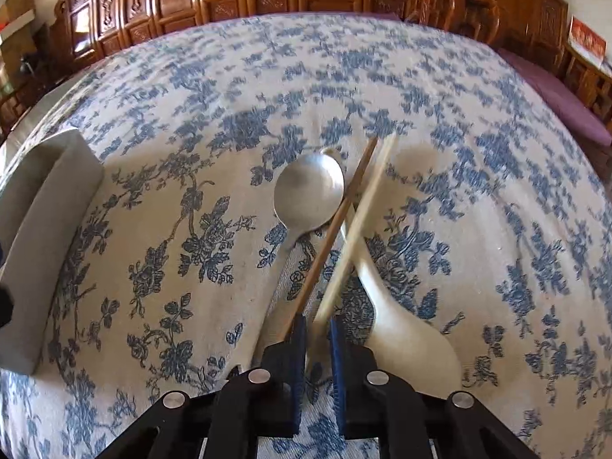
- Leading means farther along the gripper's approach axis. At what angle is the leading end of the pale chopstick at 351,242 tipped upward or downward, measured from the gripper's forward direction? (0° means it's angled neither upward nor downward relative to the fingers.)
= upward by 46°
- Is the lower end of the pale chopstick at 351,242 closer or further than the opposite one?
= closer
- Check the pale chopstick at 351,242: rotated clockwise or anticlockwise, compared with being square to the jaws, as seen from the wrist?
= clockwise
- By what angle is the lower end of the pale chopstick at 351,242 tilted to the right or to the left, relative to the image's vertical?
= to the left by 21°
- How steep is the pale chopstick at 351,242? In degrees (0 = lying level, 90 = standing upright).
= 2°
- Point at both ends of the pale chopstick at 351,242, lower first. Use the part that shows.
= 307,352 and 392,131
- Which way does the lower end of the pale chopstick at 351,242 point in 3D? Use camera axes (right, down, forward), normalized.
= [-0.39, 0.76, -0.51]
